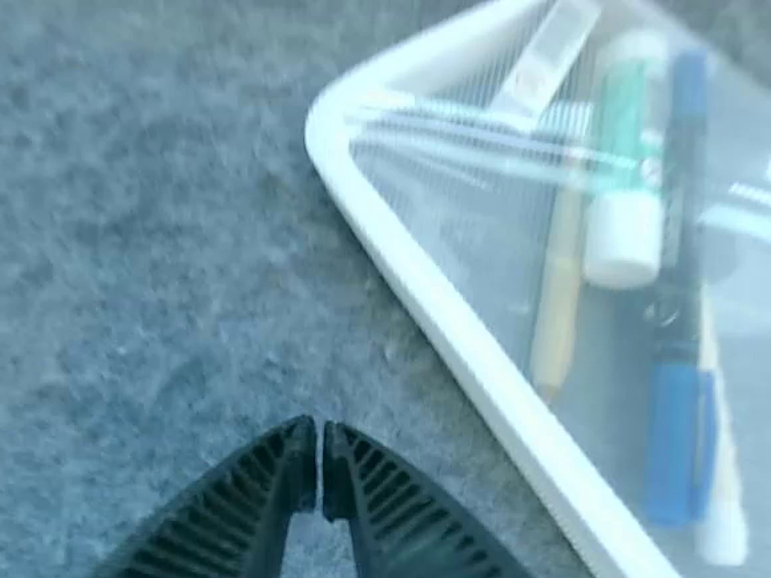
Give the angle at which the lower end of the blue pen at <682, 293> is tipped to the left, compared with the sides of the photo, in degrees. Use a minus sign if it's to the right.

1

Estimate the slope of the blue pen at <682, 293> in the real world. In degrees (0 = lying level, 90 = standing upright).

0 degrees

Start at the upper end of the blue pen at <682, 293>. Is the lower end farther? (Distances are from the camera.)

No

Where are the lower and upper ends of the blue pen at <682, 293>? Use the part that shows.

<677, 526> and <685, 54>

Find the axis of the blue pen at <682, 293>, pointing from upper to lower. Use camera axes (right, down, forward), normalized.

x=-0.19, y=0.89, z=-0.42

